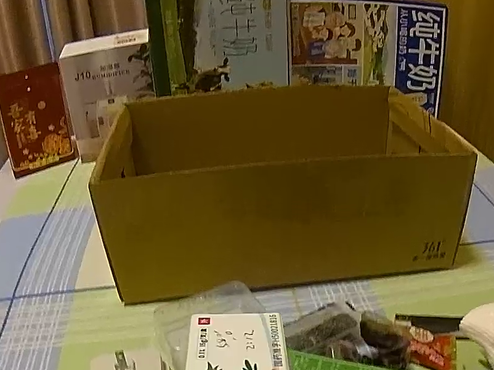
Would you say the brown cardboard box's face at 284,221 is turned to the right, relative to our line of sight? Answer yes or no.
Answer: yes
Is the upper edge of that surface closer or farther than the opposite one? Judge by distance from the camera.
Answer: closer
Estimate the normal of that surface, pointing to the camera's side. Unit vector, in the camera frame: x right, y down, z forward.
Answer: x=0.12, y=0.47, z=-0.88
